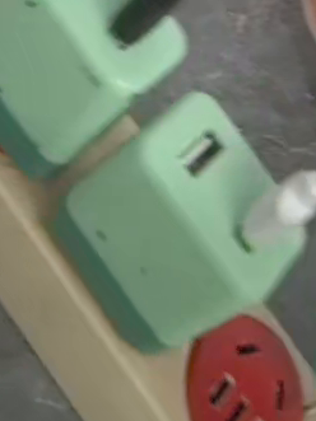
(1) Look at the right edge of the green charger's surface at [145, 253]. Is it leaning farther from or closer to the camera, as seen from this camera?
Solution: closer to the camera
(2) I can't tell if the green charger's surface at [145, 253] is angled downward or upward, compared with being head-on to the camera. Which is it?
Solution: downward
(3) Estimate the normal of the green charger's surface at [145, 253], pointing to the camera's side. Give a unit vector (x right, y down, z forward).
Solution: (-0.61, 0.51, -0.61)
